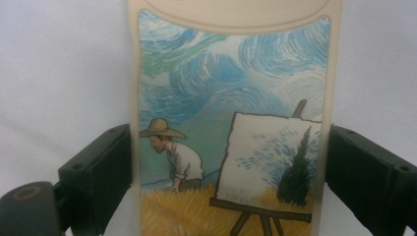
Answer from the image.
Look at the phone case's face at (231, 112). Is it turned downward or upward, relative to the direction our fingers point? upward
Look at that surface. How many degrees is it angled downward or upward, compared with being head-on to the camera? 4 degrees downward
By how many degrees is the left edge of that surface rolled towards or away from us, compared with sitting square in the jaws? 1 degree away from us
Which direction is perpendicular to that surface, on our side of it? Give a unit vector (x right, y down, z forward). [-0.01, 0.09, -1.00]
